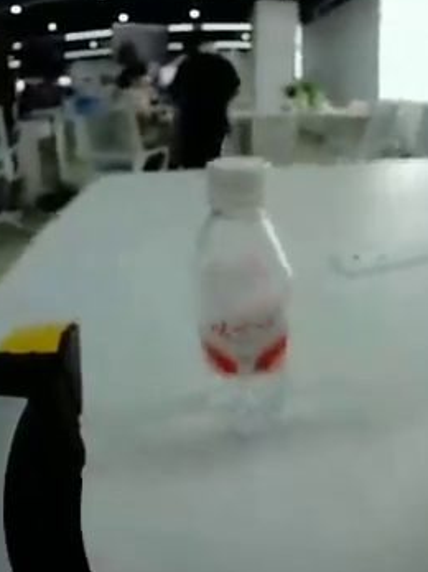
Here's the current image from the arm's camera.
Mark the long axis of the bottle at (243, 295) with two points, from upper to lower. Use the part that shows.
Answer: (234, 157) and (257, 432)
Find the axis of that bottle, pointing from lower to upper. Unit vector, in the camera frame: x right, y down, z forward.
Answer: (-0.09, -0.93, -0.37)
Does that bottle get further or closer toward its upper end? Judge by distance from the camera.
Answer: Closer
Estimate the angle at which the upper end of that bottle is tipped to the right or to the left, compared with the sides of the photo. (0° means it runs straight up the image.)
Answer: To the left by 5 degrees
